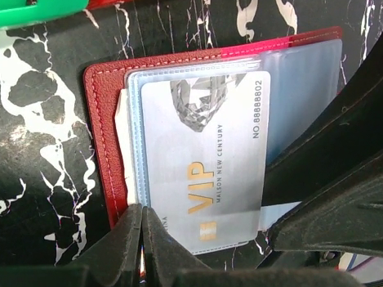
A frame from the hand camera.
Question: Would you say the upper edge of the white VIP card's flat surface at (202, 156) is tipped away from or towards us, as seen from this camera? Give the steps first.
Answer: Normal (right, down, forward): x=0.31, y=0.30, z=-0.90
Result: Towards

